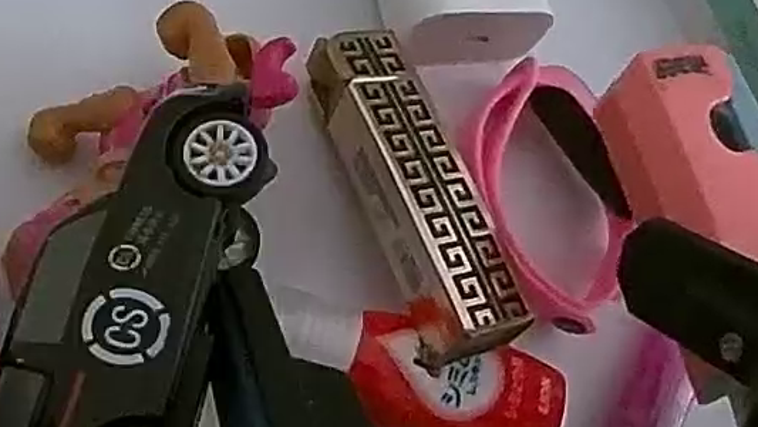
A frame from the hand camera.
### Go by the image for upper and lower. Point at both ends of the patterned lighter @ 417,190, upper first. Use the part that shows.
330,34 and 497,348

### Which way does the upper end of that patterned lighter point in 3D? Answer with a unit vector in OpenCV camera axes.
x=-0.42, y=-0.81, z=0.41

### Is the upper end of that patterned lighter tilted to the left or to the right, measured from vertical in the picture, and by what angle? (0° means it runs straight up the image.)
28° to the left

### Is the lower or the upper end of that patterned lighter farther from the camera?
The upper end

